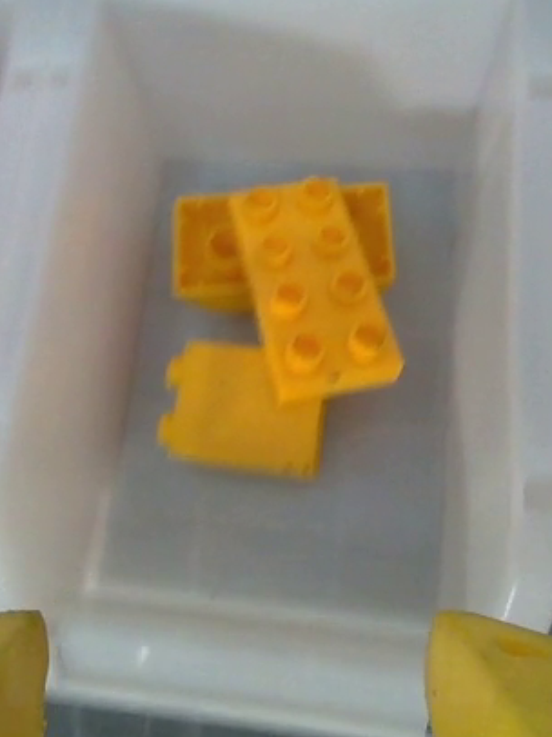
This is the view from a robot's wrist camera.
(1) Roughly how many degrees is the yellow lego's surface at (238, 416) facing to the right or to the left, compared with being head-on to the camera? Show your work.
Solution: Normal (right, down, forward): [-0.12, -0.23, -0.97]
Result: left by 10 degrees
